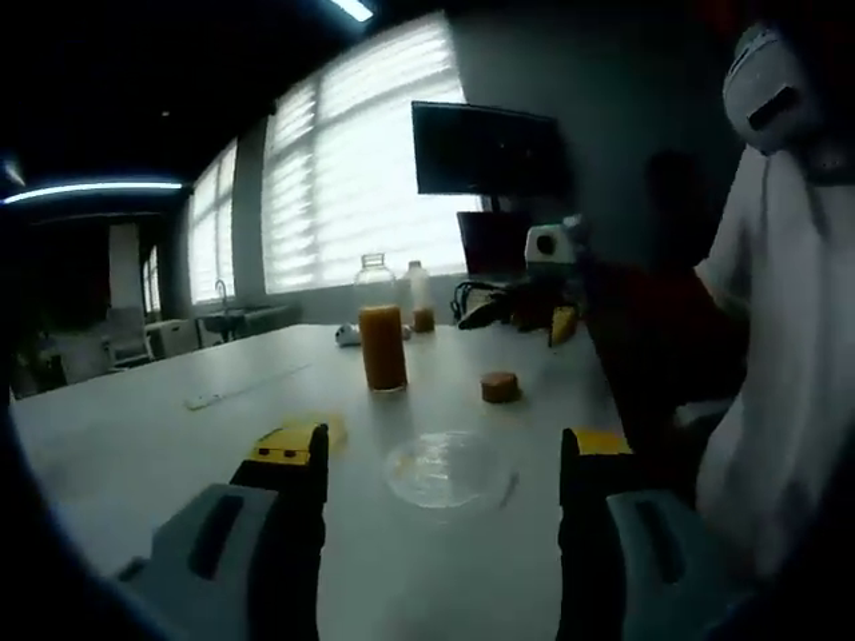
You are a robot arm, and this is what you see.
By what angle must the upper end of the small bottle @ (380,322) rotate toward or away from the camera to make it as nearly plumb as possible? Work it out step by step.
Ends: upper (374,253); lower (387,391)
Axis, lower to upper (right, down, forward): (-0.09, -0.99, -0.09)
Up: (-0.09, -0.98, -0.17)
Result: turn it toward the camera by 5 degrees

